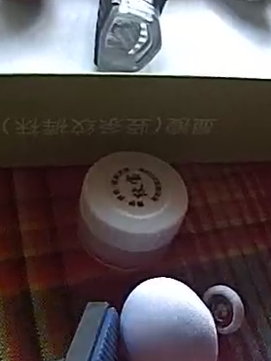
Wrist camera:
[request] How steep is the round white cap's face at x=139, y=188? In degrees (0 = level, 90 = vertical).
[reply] 2 deg.
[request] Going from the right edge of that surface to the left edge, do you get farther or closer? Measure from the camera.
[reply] Closer.
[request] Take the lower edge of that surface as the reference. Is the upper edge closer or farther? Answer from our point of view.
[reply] Farther.
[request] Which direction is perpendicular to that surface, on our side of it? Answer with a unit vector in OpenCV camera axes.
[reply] (0.15, -0.62, -0.77)
